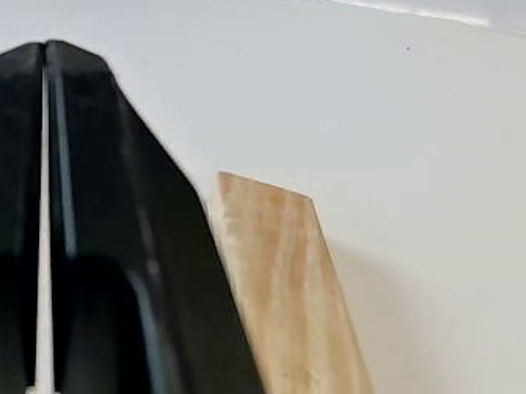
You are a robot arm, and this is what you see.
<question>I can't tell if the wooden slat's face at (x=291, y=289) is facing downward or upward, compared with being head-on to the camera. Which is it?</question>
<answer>upward</answer>
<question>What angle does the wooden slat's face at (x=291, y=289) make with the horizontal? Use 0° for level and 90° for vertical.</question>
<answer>2 degrees</answer>
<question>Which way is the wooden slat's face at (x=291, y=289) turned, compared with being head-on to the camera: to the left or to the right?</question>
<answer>to the right</answer>
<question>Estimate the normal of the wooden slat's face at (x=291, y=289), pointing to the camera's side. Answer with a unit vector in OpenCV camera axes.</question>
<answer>[0.26, -0.67, -0.69]</answer>
